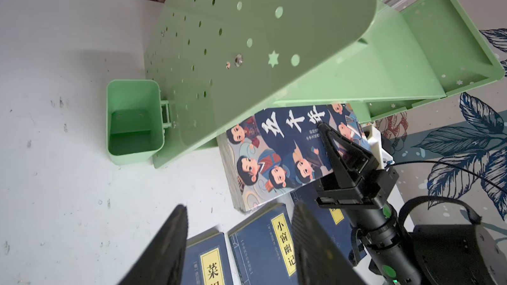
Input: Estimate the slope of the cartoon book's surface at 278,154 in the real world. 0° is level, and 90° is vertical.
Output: 6°
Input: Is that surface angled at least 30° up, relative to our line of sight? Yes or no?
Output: no
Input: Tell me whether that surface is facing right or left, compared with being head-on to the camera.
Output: right
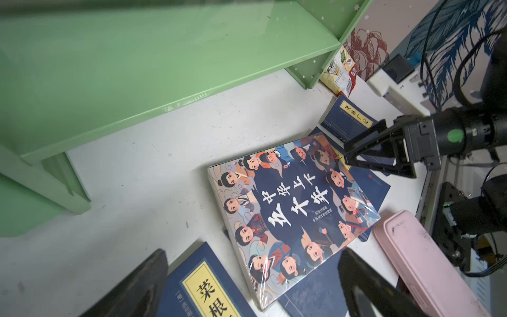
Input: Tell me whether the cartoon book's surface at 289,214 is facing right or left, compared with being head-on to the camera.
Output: right
